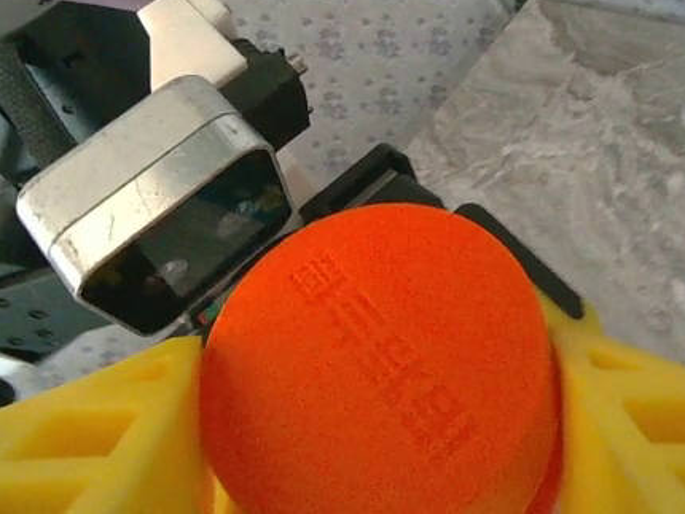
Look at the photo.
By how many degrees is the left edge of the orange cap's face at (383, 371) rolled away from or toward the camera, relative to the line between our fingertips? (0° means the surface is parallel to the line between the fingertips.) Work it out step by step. Normal (right, down, forward): (-0.17, -0.41, -0.89)
Line between the fingertips: (1.00, -0.01, -0.05)
Result: Away by 7 degrees
